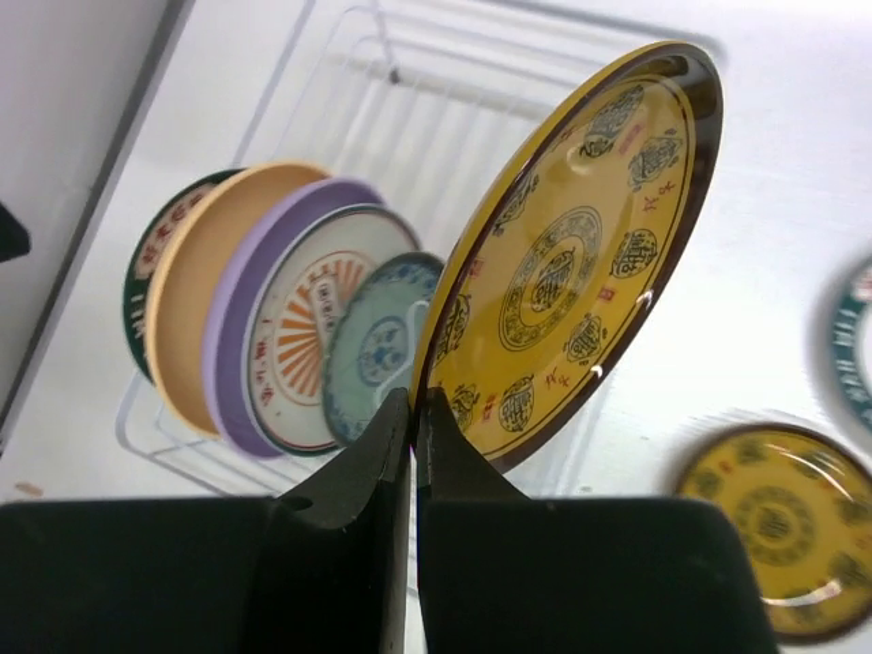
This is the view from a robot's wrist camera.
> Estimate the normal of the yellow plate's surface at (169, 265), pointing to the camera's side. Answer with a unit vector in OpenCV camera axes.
(0.86, 0.30, -0.40)
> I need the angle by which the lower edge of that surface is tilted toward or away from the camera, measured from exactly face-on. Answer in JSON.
{"direction": "away", "degrees": 17}
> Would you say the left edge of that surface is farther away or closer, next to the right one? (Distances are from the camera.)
Closer
